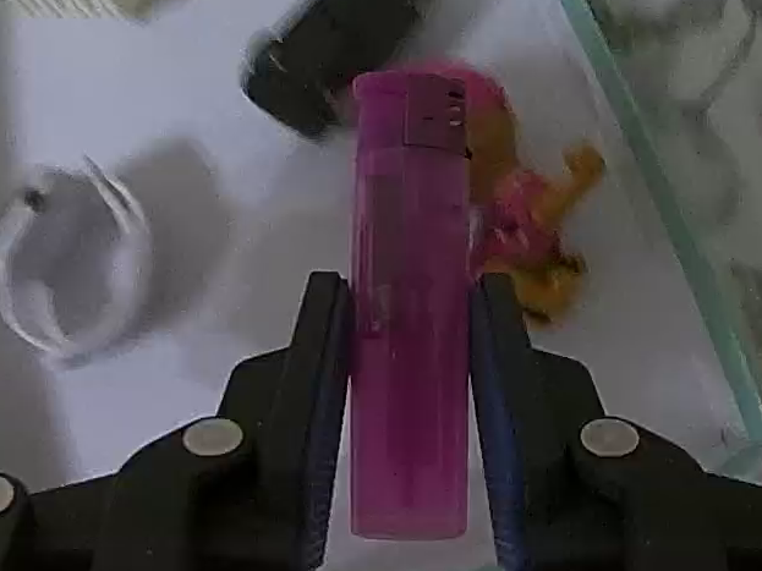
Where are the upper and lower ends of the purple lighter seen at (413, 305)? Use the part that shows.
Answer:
(415, 70) and (411, 538)
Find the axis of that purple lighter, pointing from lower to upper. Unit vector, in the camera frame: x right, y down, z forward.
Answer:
(0.01, -1.00, 0.03)
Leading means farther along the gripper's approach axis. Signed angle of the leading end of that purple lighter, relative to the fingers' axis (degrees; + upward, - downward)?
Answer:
59
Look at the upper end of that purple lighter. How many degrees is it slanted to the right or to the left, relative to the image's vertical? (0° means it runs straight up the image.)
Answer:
0 deg
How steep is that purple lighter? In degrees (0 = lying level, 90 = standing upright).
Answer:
9 deg
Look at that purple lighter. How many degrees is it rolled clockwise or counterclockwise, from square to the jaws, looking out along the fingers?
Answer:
0 deg
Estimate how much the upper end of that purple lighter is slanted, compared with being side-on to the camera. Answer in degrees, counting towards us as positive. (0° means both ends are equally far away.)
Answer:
0
